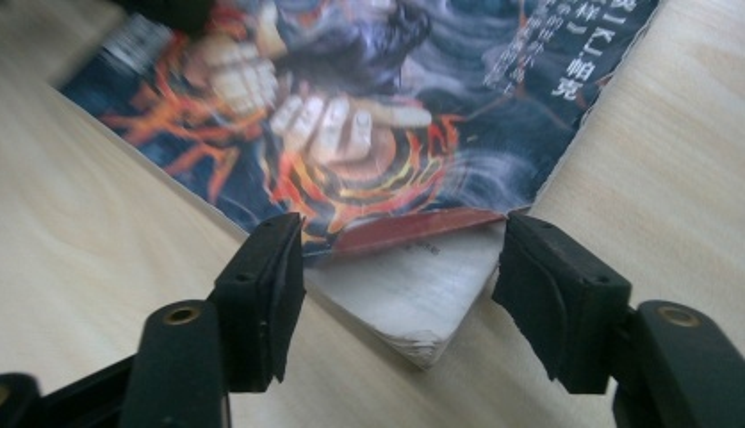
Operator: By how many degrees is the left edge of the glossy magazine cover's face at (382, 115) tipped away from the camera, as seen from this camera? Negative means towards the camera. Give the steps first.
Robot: Normal (right, down, forward): [-0.11, -0.35, -0.93]
Result: 7
